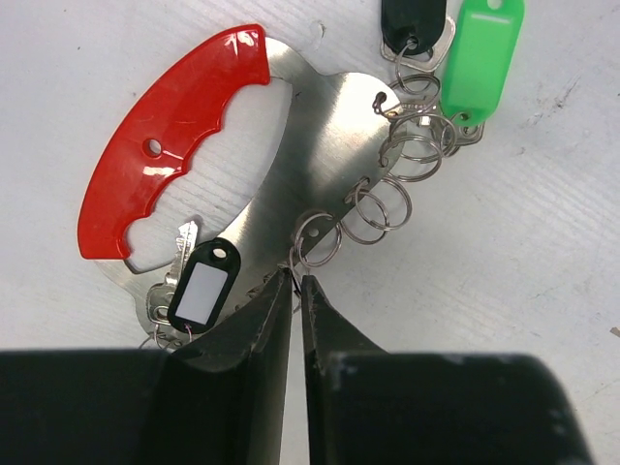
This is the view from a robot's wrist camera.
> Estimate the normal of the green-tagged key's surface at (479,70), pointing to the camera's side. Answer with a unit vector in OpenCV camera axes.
x=-0.01, y=0.26, z=-0.97
